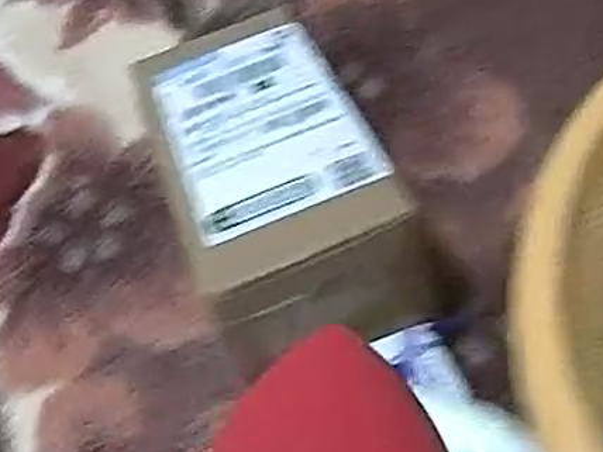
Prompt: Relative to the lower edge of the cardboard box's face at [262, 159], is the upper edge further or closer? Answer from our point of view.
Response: further

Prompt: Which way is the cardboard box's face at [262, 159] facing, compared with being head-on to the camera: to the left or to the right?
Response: left

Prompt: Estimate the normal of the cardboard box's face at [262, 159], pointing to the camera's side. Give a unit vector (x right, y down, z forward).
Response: [-0.23, -0.67, -0.71]

